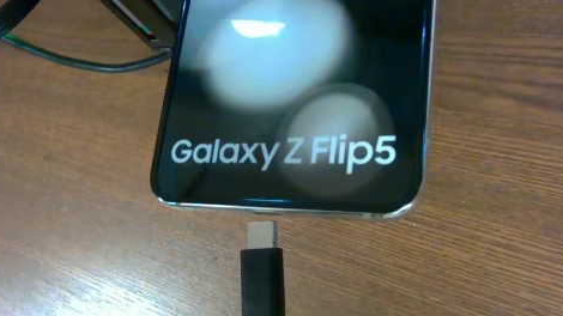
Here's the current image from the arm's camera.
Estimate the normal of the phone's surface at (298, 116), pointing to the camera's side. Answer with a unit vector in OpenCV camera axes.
(-0.30, -0.32, -0.90)
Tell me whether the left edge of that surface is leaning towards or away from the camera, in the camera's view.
Away
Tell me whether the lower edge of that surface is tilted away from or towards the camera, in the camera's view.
Towards
